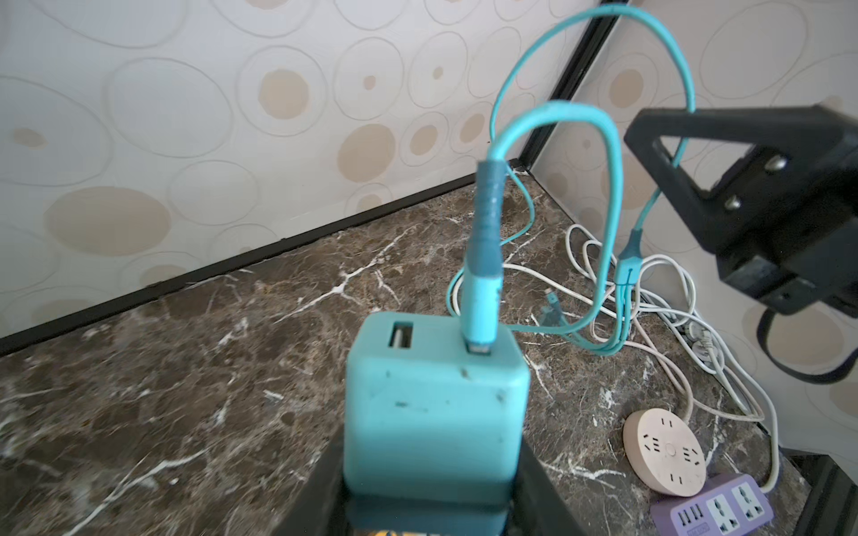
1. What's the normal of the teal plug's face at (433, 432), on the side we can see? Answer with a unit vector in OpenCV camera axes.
[-0.02, 0.22, -0.97]
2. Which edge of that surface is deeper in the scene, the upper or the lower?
lower
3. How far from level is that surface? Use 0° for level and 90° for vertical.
46 degrees
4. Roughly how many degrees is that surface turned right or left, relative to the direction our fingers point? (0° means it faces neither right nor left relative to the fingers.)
left by 3 degrees
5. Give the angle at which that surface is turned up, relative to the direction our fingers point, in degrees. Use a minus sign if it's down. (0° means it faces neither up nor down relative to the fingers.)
14
